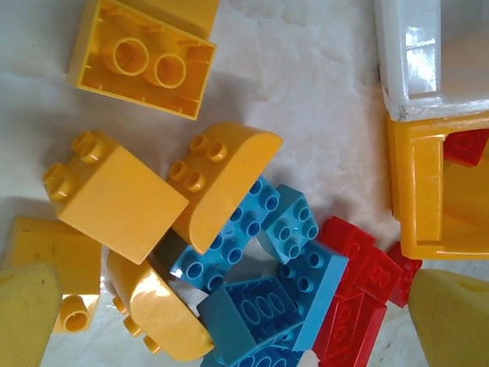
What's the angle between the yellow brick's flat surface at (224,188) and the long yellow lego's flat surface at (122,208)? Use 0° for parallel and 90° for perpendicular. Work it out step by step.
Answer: Normal (right, down, forward): [0.59, 0.30, -0.75]
Other normal: [0.58, 0.30, -0.76]
Result: 1 degree
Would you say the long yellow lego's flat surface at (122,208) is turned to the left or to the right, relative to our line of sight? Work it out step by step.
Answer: Normal (right, down, forward): [0.58, 0.30, -0.76]
Result: right
